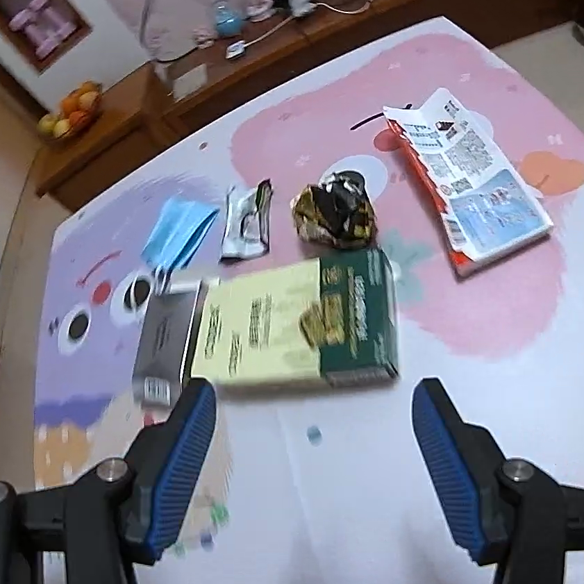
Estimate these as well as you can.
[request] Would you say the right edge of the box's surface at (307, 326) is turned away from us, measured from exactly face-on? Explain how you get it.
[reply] Normal (right, down, forward): [-0.43, -0.43, -0.80]
Result: nope
